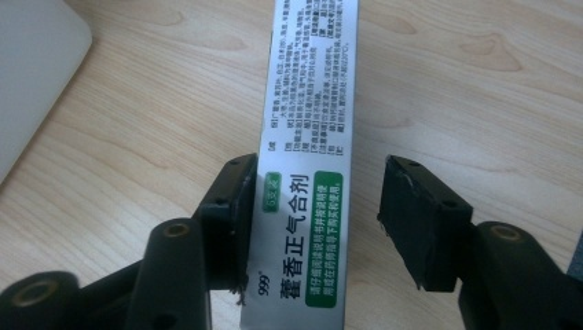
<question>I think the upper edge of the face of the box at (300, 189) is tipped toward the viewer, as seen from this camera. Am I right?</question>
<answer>no</answer>
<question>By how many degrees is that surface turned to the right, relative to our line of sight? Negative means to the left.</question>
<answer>-4</answer>
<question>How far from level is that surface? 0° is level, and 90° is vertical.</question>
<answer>3°</answer>
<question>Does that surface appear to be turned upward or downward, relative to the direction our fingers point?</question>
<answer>upward</answer>
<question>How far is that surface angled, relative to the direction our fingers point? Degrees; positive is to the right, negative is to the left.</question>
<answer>-7</answer>
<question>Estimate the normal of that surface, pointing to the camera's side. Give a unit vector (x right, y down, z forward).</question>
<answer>[-0.10, -0.22, -0.97]</answer>
